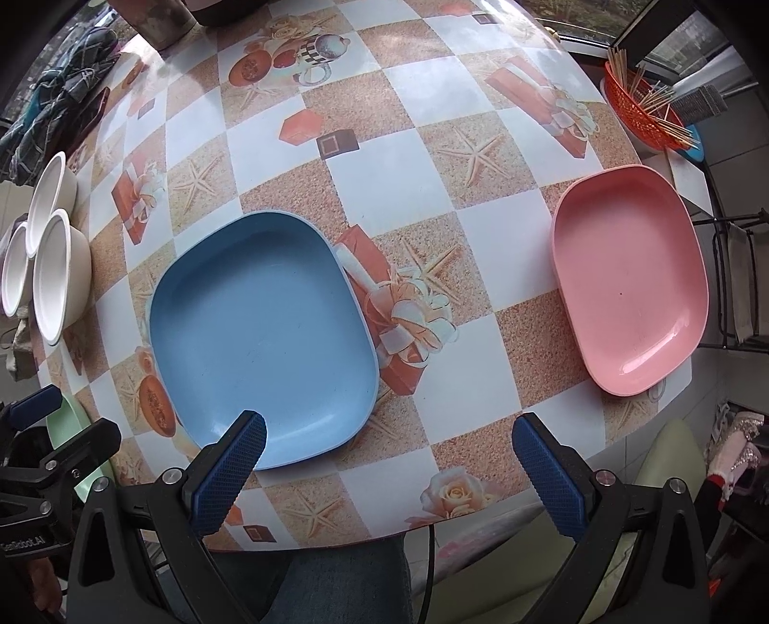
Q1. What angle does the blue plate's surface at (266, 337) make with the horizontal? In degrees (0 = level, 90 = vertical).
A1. 1°

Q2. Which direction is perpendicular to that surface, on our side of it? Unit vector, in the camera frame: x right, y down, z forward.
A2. x=-0.03, y=0.01, z=-1.00

